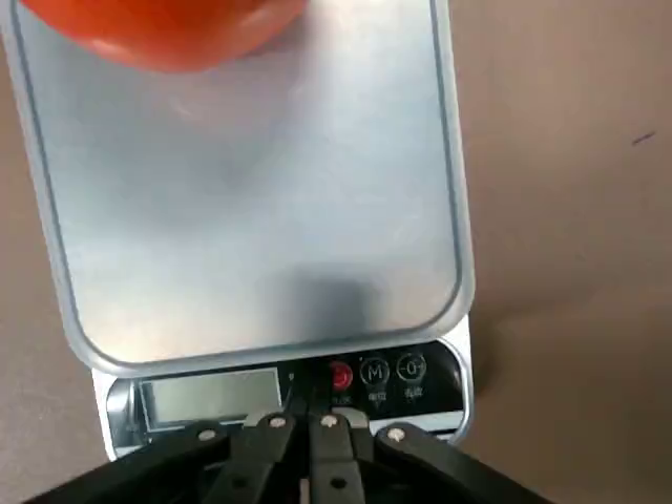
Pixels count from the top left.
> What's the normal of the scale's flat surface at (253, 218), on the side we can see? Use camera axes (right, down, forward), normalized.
x=0.03, y=0.08, z=-1.00
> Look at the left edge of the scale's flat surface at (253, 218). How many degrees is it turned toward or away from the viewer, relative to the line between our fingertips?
3° toward.
